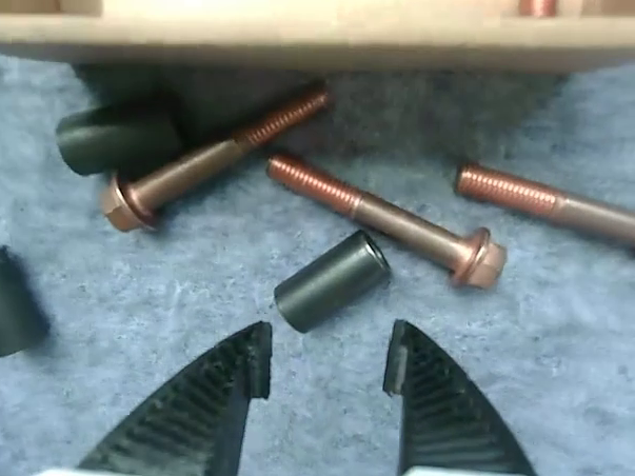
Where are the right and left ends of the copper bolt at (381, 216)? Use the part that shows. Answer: (500, 272) and (269, 163)
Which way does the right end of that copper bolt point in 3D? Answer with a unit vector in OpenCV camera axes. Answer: (0.90, 0.43, -0.06)
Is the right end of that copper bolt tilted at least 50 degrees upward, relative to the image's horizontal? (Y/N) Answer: N
